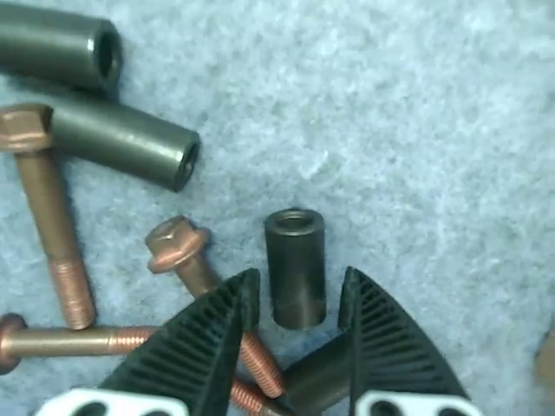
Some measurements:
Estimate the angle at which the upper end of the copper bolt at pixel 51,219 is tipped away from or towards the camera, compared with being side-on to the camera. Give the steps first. Ends: upper 17,105; lower 84,327
Axis, lower to upper (right, down, forward): x=0.02, y=-0.87, z=-0.48
Result: towards by 29°
